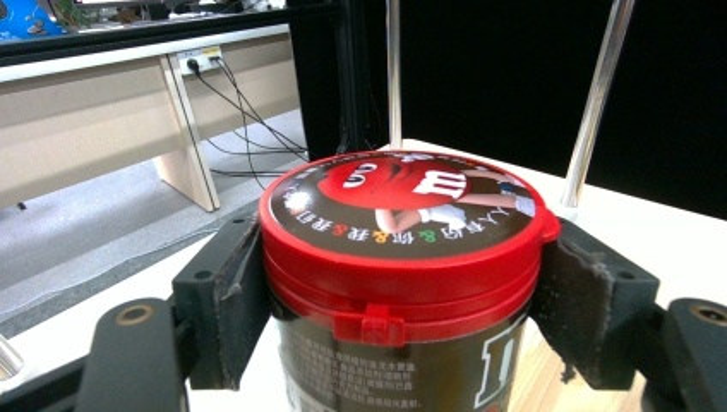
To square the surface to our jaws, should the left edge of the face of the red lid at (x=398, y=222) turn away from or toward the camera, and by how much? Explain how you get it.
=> Normal (right, down, forward): x=-0.02, y=-0.87, z=-0.49
Line between the fingertips: x=1.00, y=0.00, z=0.00
Result: turn it toward the camera by 1°
